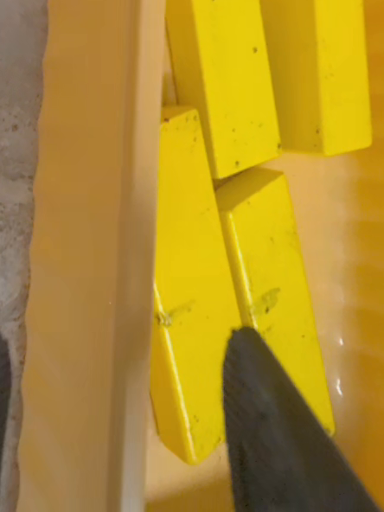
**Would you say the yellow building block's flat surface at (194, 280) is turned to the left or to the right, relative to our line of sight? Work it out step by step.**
Normal (right, down, forward): x=0.67, y=0.18, z=-0.72
Result: Right

